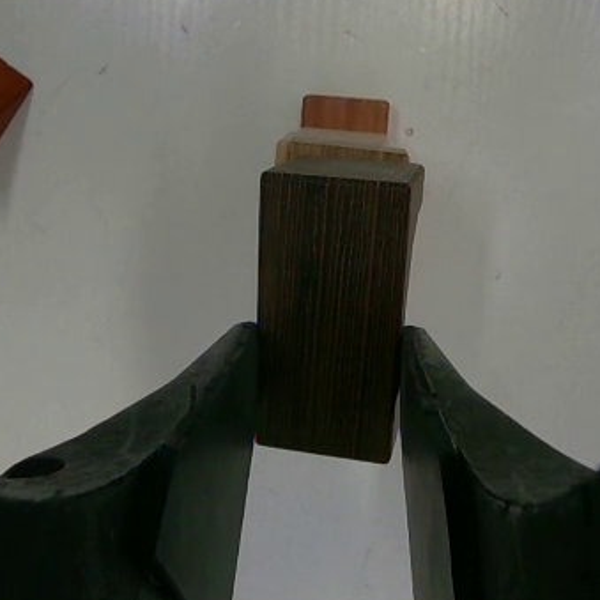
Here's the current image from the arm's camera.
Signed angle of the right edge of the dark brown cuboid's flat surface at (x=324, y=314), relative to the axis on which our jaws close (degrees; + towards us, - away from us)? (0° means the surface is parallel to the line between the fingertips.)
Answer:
3
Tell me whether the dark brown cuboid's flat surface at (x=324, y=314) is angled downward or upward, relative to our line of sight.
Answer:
Downward.
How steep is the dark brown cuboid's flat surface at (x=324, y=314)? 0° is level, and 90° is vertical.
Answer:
3°.
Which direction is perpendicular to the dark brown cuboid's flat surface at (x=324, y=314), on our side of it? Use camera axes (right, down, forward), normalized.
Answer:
[-0.14, 0.32, -0.94]
